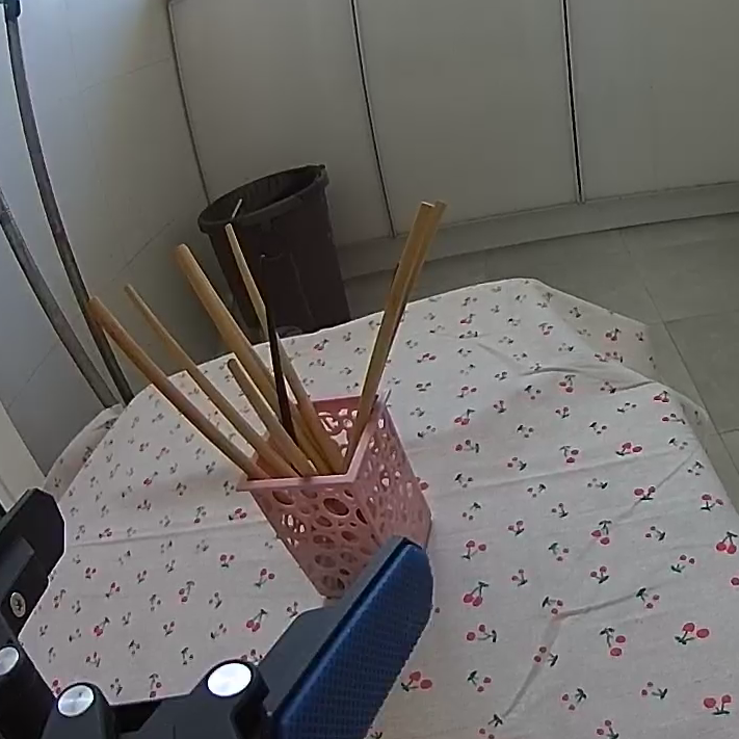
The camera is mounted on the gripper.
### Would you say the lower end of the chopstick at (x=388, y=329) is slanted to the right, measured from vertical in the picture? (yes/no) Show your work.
Ends: lower (x=351, y=462); upper (x=433, y=199)
Result: no

